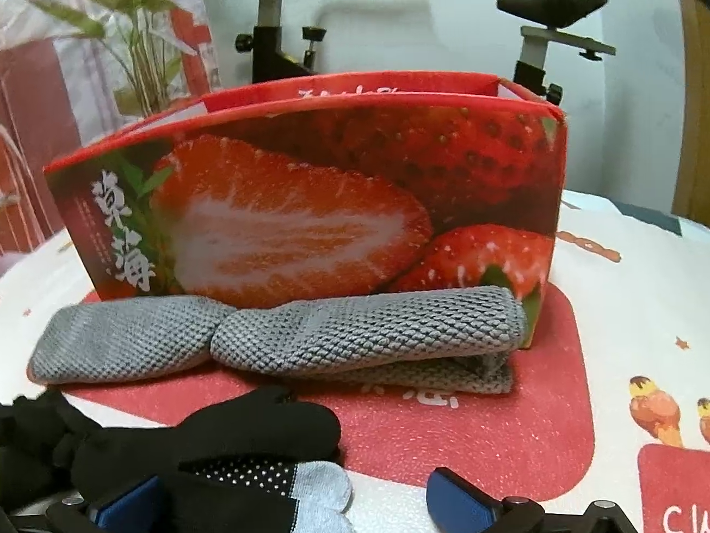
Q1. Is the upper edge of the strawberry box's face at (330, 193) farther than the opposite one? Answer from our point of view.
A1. no

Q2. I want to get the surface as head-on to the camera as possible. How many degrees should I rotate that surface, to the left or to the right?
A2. turn it 17 deg right

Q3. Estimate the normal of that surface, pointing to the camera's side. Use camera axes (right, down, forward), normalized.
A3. [-0.23, 0.50, -0.83]

